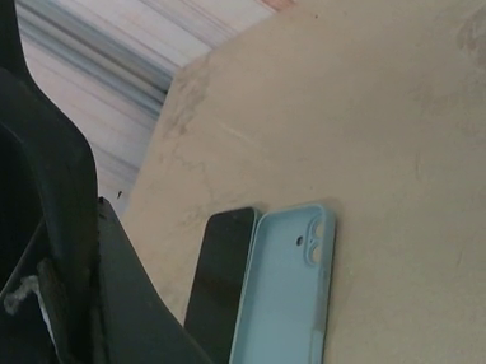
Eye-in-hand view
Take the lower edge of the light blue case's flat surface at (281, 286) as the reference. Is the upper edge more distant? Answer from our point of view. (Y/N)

Y

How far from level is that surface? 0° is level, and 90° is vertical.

0°.

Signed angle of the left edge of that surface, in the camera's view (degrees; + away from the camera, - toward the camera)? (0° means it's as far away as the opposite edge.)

48

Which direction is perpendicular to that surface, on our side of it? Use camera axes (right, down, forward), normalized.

x=-0.74, y=-0.43, z=-0.52

